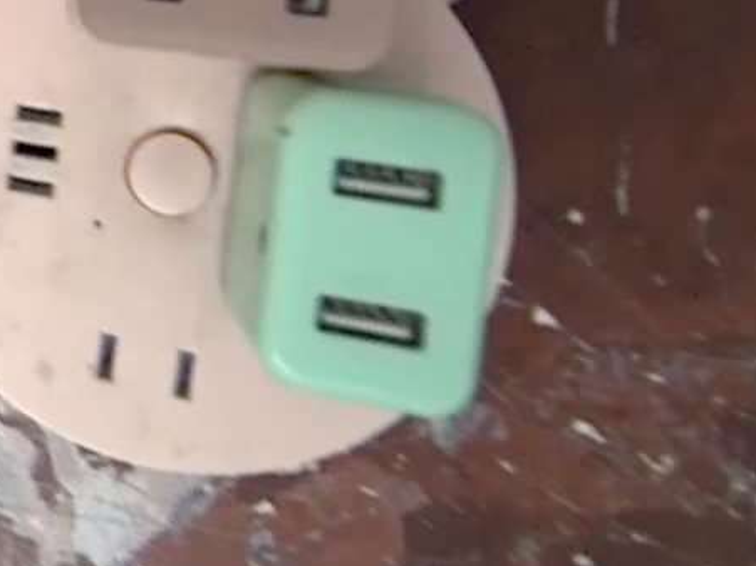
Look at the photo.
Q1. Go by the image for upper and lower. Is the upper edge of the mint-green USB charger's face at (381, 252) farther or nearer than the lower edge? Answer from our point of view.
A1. Nearer.

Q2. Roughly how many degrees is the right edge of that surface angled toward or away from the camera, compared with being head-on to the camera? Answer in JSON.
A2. {"direction": "away", "degrees": 10}

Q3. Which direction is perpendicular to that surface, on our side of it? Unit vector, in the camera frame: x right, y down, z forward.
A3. [0.17, 0.20, -0.97]

